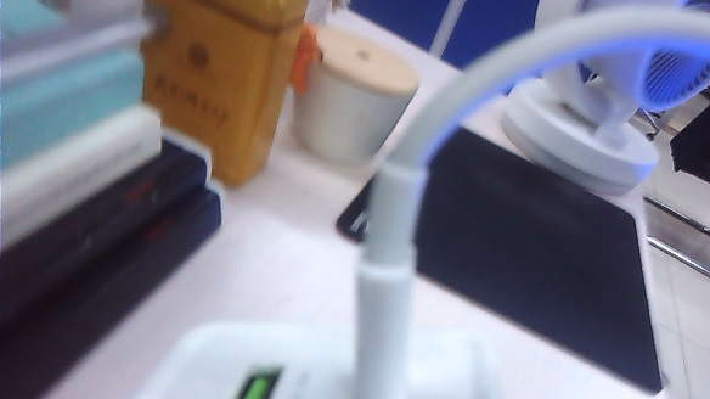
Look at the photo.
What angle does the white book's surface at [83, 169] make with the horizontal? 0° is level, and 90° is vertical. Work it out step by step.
Normal (right, down, forward): [0.92, -0.10, -0.39]
Up: [0.32, -0.81, -0.50]
Result: 56 degrees
